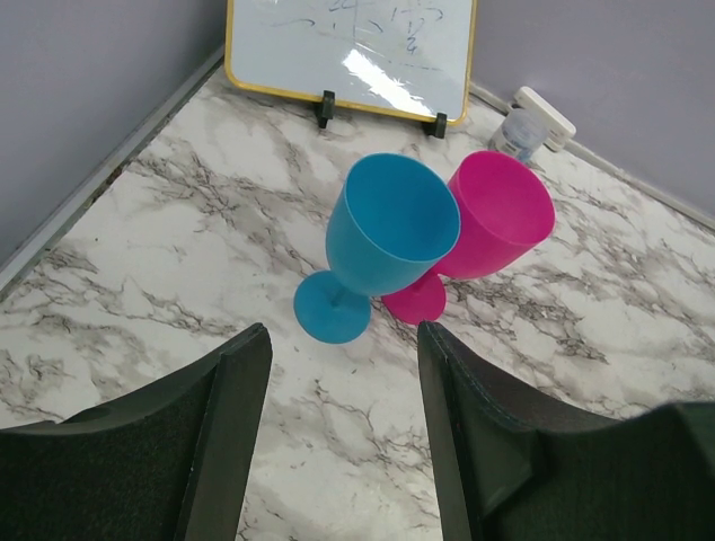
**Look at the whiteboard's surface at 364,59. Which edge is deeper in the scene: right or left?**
right

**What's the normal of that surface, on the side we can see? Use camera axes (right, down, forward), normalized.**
(0.33, 0.09, -0.94)

